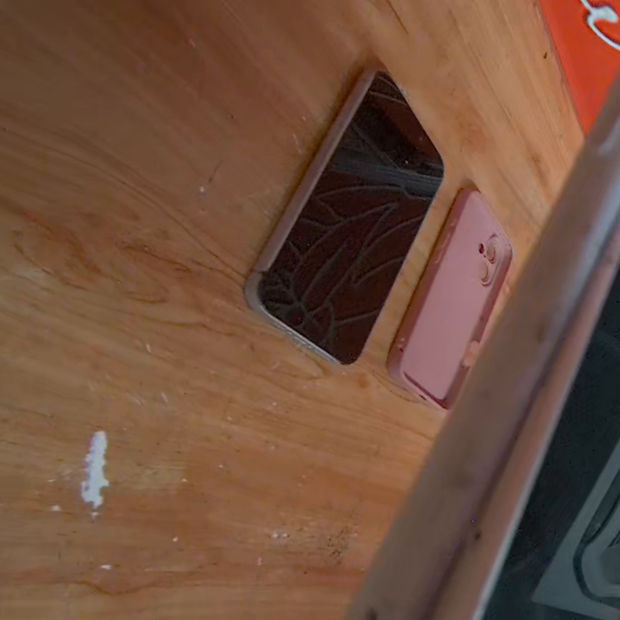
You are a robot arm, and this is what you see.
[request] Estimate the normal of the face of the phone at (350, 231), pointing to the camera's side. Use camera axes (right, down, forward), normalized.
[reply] [0.71, 0.13, -0.70]
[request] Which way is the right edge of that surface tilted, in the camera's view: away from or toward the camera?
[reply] away
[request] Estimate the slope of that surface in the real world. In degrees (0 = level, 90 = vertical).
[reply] 1 degree
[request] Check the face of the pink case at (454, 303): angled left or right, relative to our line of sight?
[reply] right
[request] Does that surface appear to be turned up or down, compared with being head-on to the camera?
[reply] down
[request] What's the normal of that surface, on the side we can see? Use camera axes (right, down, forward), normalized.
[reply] [0.72, 0.13, -0.69]
